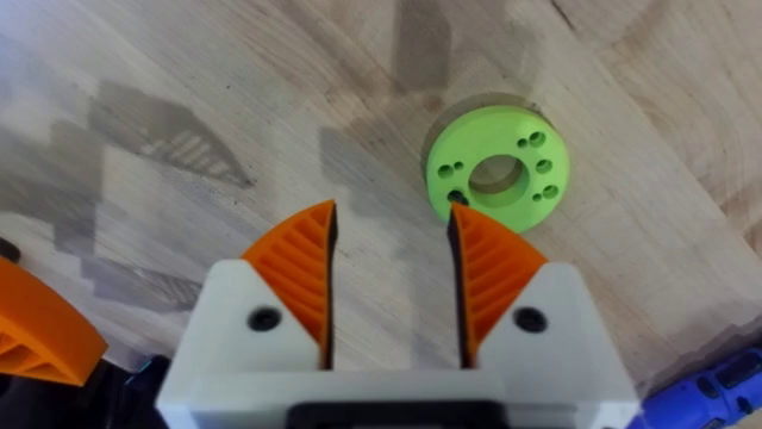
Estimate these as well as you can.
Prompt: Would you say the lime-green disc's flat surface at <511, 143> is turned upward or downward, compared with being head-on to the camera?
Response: Down.

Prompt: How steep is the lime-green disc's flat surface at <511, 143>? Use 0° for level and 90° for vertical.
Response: 0°.

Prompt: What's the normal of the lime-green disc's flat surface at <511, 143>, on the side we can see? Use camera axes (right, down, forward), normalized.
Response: [-0.02, 0.51, -0.86]

